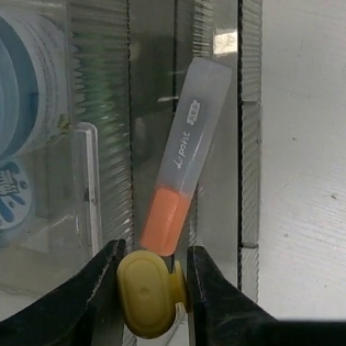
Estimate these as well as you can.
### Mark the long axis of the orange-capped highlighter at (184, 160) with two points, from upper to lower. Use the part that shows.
(214, 62) and (155, 254)

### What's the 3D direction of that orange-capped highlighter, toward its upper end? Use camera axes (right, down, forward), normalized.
[0.27, -0.92, -0.29]

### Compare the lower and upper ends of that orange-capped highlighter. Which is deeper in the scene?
the lower end

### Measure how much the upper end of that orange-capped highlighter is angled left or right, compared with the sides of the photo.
right by 17°

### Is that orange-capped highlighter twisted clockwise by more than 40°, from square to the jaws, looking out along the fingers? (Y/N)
N

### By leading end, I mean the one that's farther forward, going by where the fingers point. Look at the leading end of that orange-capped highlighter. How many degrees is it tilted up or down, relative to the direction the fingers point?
up by 61°

